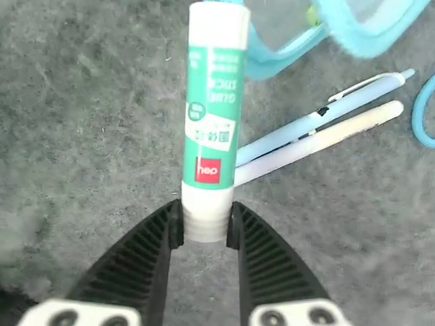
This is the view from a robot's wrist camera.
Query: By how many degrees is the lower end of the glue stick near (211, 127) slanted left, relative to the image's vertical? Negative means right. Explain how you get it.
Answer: Ends: lower (203, 241); upper (221, 2)
Result: 4
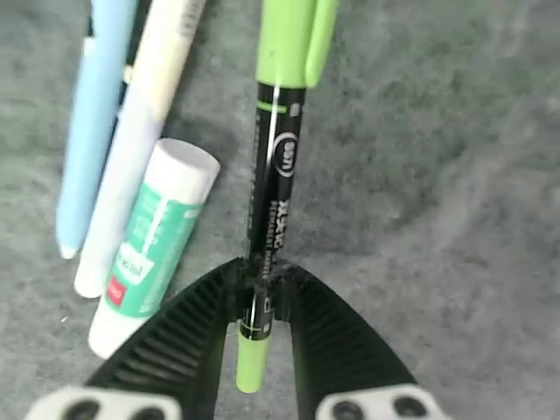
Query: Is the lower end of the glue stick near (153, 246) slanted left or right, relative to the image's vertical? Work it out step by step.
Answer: Ends: lower (105, 359); upper (196, 146)
Result: Left
